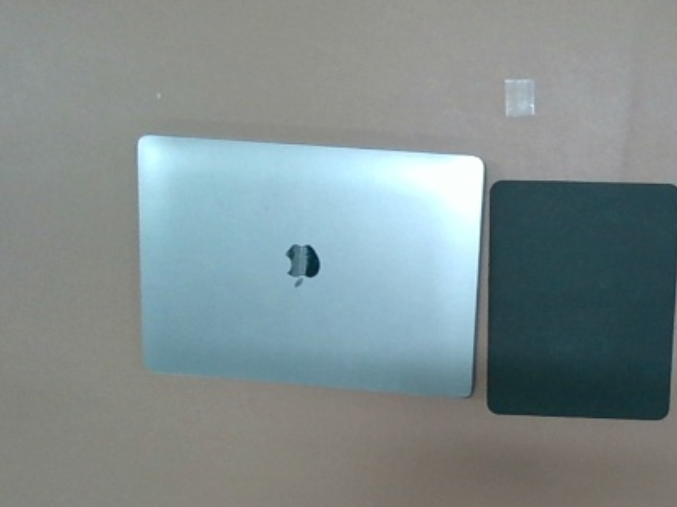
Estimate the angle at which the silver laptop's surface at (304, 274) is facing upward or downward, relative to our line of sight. 5 degrees downward
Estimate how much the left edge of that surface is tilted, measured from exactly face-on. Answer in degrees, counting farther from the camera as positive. 23
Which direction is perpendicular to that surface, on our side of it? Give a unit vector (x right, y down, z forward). [-0.34, 0.05, -0.94]
